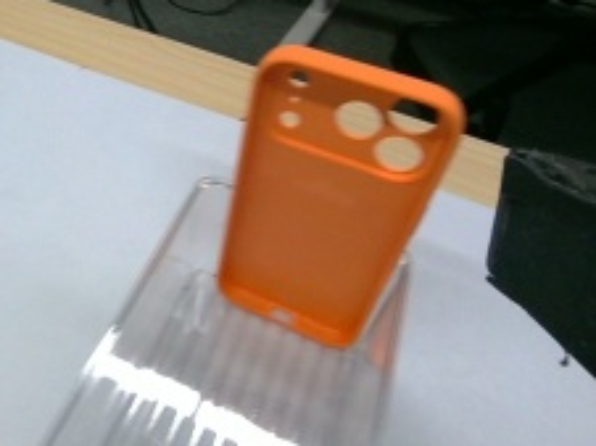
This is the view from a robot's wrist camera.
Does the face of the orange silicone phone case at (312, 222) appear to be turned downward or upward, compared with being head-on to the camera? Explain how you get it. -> Normal (right, down, forward): x=-0.26, y=0.67, z=-0.70
Result: down
